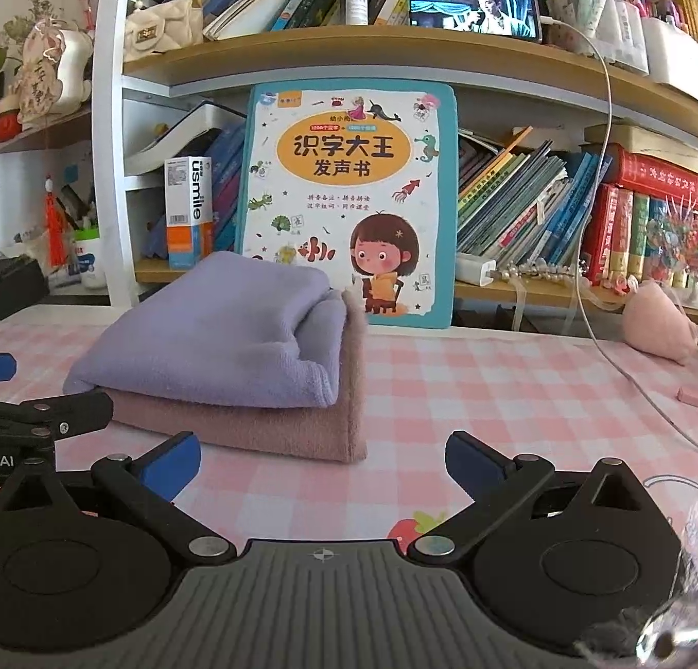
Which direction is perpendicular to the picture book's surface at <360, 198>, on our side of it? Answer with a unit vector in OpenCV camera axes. x=-0.10, y=0.10, z=-0.99
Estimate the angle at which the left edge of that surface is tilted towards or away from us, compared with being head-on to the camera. Away from us by 4°.
